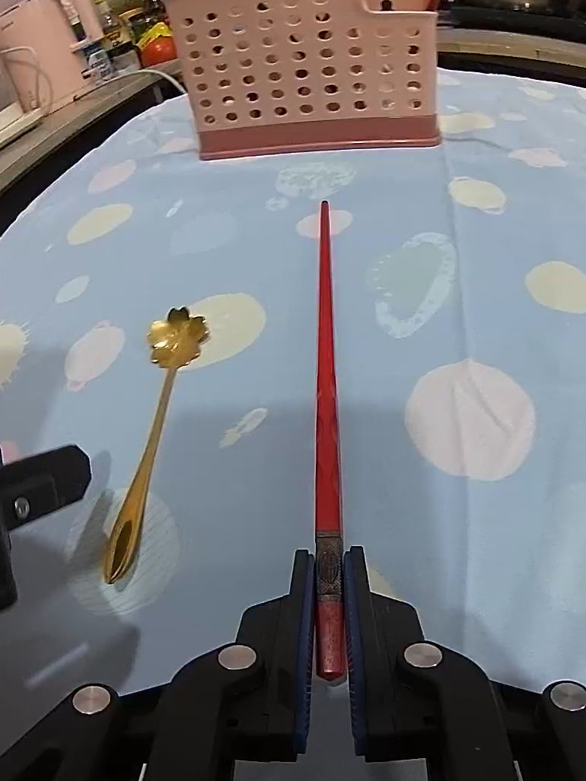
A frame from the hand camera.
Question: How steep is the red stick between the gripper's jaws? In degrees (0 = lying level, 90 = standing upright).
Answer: 6°

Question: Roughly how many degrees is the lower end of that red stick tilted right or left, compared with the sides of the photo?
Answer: right by 1°

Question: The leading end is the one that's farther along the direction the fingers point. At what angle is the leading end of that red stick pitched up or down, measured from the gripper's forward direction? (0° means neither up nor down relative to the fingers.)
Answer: up by 38°

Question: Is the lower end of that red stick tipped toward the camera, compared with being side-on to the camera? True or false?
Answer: true

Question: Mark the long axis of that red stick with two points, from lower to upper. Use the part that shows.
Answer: (331, 680) and (324, 201)

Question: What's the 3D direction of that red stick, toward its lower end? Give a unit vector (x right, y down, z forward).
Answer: (-0.04, 0.71, -0.70)

